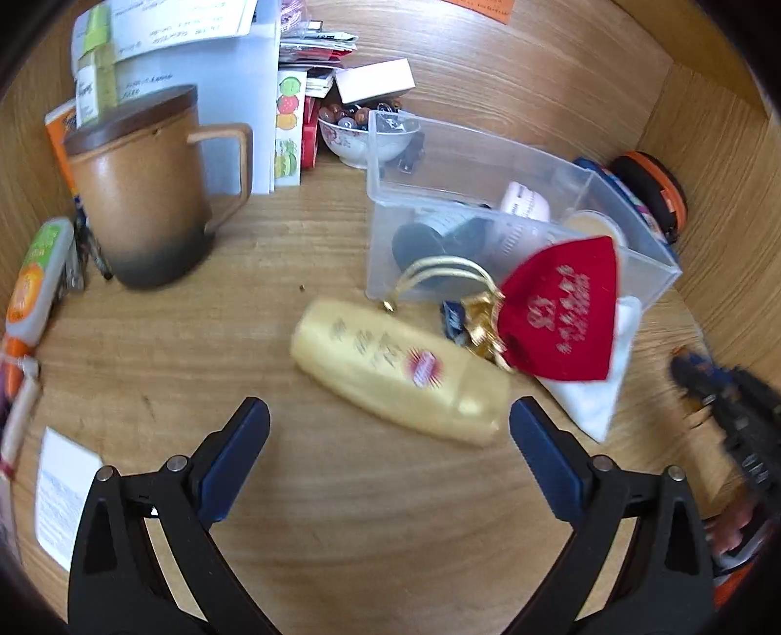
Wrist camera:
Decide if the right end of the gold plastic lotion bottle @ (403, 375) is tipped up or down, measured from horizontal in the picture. down
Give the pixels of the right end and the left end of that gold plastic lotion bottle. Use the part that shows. (509, 422) and (298, 323)
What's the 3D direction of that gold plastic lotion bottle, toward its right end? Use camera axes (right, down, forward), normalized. x=0.90, y=0.42, z=-0.10
